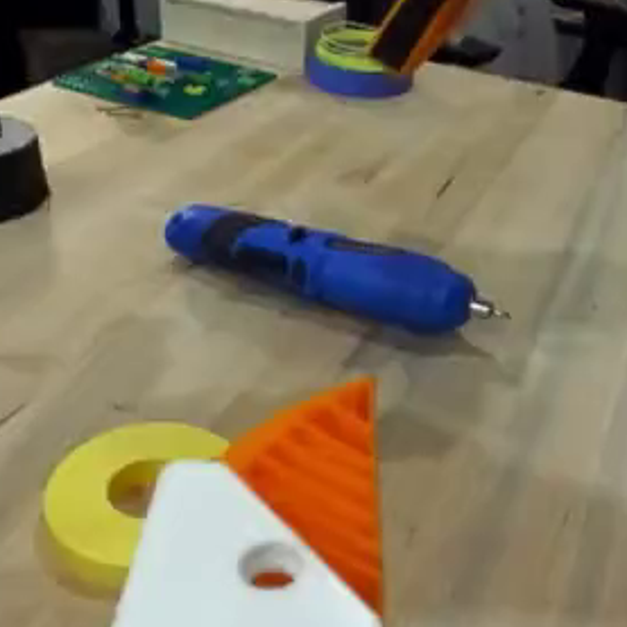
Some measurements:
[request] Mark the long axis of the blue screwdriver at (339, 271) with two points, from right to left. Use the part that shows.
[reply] (507, 318) and (167, 221)
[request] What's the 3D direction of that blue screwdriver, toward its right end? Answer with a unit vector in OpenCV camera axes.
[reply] x=0.89, y=0.27, z=-0.38
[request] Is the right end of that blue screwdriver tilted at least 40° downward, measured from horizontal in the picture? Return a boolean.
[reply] false
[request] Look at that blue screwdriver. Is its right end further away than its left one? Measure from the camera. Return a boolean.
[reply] false
